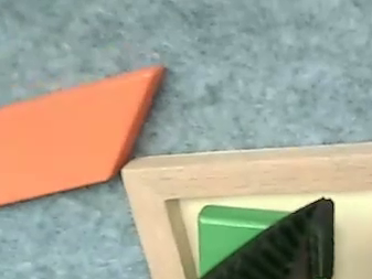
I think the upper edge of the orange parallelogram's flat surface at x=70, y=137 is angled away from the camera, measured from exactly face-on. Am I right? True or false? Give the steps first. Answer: Normal (right, down, forward): (-0.38, 0.33, -0.86)
Result: false
